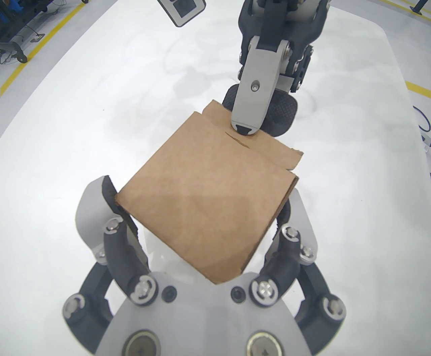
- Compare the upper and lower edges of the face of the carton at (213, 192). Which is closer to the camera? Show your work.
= Normal (right, down, forward): [0.10, -0.34, -0.93]
Result: The lower edge
